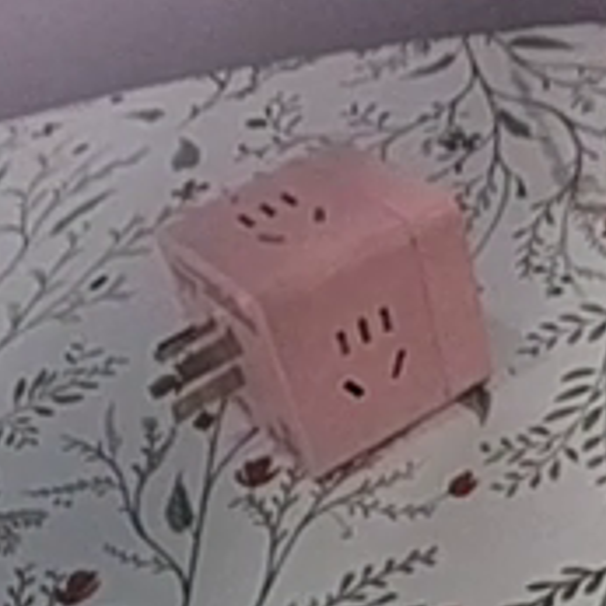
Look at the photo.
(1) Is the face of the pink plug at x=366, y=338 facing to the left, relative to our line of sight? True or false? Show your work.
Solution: Normal (right, down, forward): [0.48, 0.35, -0.80]
Result: False.
